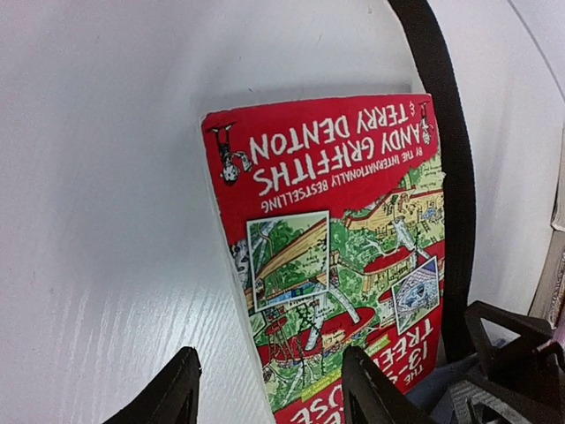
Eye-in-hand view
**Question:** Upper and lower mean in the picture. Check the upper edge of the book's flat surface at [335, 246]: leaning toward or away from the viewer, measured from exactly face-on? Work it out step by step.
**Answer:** Normal (right, down, forward): x=0.40, y=0.15, z=-0.90
Result: Toward the viewer

